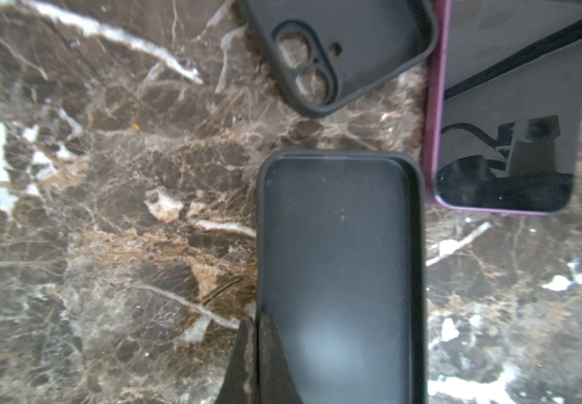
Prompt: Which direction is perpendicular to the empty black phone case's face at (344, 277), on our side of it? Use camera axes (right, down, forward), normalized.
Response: [0.24, 0.01, -0.97]

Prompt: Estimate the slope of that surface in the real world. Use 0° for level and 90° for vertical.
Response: 2°

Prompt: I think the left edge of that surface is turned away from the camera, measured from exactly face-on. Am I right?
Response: no

